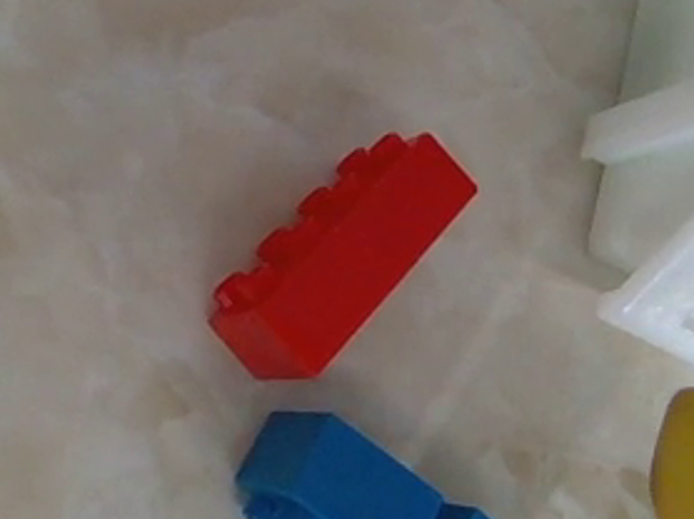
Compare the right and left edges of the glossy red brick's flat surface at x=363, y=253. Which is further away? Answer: right
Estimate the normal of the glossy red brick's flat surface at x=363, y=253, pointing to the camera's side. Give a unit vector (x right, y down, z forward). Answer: x=0.44, y=-0.15, z=-0.89
